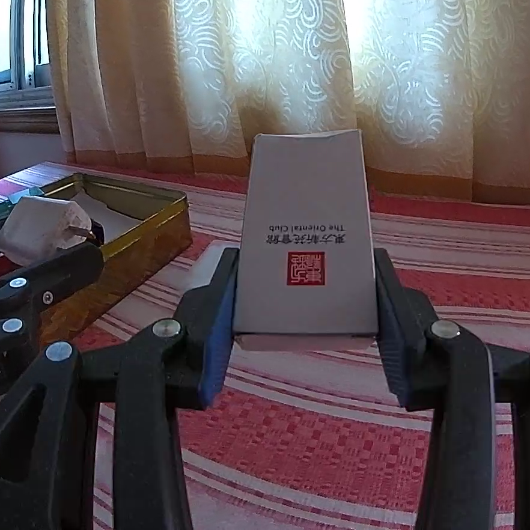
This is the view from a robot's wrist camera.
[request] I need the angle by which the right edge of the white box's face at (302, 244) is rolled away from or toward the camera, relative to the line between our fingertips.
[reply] 5 degrees toward
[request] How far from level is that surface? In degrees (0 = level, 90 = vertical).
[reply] 35 degrees
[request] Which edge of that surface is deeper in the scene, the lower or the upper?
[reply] upper
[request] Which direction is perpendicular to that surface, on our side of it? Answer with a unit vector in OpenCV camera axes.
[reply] x=-0.17, y=-0.39, z=-0.91
